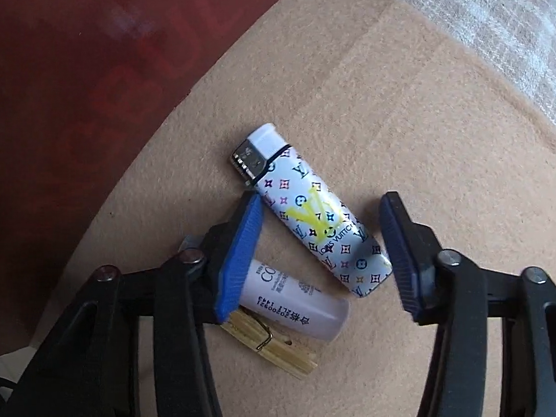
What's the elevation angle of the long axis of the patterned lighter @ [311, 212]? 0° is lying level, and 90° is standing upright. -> 1 degree.
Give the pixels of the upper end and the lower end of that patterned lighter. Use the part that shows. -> [247, 137] and [379, 284]
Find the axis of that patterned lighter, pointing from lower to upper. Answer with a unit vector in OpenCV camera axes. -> (-0.65, -0.76, 0.03)
